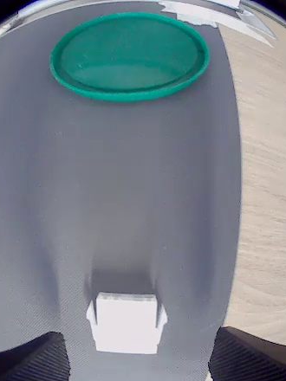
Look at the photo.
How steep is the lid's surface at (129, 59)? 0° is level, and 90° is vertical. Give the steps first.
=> Normal (right, down, forward): [0.03, -0.12, -0.99]
Up: [0.04, -0.13, -0.99]
Result: 1 degree.
